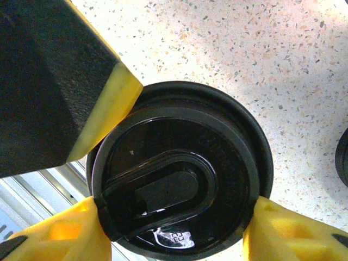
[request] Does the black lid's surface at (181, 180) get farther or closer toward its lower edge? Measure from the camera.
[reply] Farther
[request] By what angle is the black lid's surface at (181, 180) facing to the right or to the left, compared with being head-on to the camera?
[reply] Left by 1 degree
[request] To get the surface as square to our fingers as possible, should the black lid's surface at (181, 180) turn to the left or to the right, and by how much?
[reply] Turn it right by 2 degrees
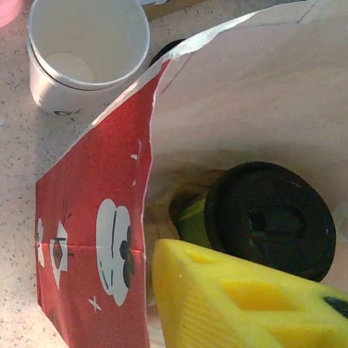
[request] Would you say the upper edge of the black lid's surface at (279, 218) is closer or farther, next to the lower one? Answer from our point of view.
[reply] Farther
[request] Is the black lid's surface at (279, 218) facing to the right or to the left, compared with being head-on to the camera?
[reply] Right
